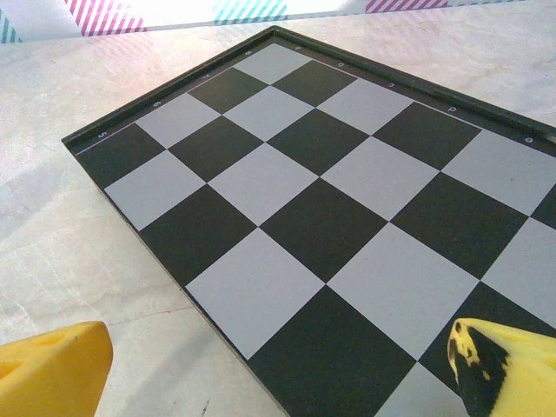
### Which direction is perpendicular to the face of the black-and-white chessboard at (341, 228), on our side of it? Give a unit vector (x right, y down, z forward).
(-0.11, -0.62, -0.78)

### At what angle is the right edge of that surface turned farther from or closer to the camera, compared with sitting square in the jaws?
Closer by 6°.

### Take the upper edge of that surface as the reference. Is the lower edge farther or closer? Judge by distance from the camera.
Closer.

